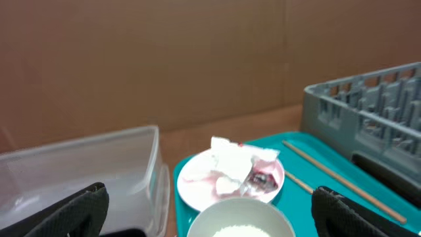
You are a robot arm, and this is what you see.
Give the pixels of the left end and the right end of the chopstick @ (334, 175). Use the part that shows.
(283, 141) and (406, 222)
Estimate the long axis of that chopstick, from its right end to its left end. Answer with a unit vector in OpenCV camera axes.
x=-0.35, y=-0.33, z=0.88
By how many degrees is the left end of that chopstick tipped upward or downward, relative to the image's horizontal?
33 degrees up
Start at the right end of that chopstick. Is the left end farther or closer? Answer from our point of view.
Farther
